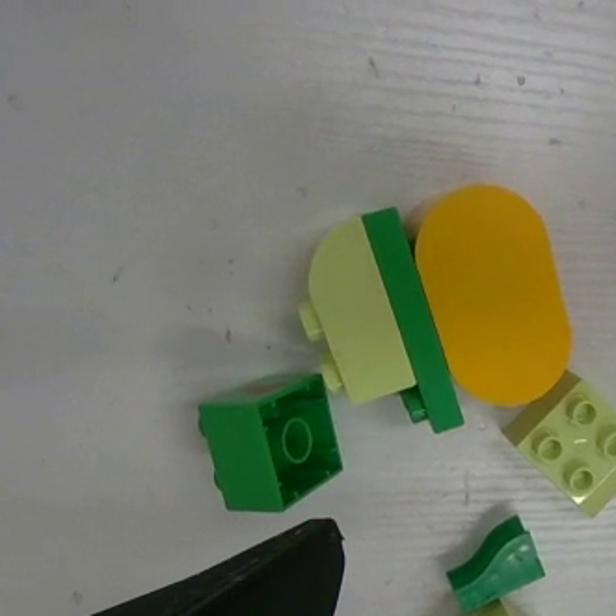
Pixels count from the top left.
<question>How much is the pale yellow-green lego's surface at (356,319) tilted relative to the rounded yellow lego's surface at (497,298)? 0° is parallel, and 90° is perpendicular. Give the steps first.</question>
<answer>Normal (right, down, forward): [-0.01, 0.10, -0.99]
Other normal: [0.00, 0.11, -0.99]
Result: 1 degree.</answer>
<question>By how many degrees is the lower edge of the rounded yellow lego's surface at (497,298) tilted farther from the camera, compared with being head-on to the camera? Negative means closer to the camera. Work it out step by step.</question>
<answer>Normal (right, down, forward): [0.00, 0.11, -0.99]
Result: 6</answer>
